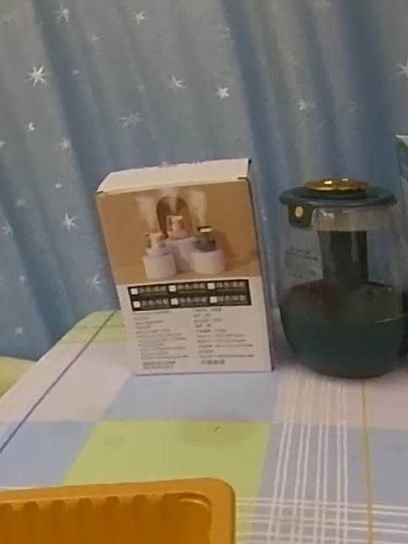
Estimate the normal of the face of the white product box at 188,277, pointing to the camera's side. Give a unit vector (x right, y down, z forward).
[-0.13, 0.28, -0.95]
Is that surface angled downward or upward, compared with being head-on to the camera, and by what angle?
17 degrees downward
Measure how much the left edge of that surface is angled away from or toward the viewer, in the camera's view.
9 degrees away from the viewer
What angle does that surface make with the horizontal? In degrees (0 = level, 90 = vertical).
87 degrees
